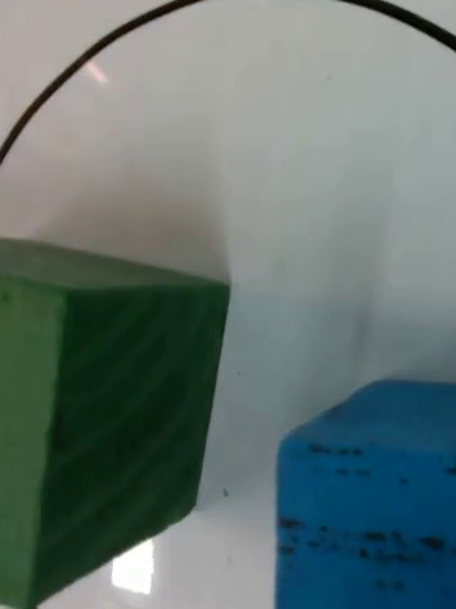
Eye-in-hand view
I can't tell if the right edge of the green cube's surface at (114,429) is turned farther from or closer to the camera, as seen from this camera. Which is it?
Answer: farther from the camera
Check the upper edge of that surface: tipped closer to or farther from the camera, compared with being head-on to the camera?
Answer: closer to the camera
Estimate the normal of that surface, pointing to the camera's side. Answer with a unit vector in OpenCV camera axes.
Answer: (0.87, 0.17, -0.47)
